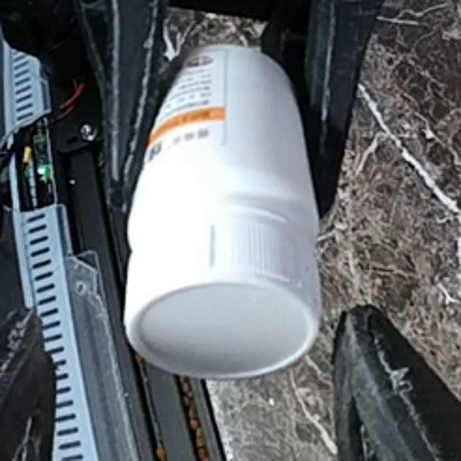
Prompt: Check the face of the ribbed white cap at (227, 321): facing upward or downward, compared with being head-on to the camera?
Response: Down.

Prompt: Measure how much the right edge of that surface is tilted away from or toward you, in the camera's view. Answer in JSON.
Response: {"direction": "away", "degrees": 4}

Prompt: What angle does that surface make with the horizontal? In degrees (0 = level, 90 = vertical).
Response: 66 deg.

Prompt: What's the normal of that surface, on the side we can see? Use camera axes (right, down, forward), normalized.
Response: x=0.05, y=0.71, z=-0.70

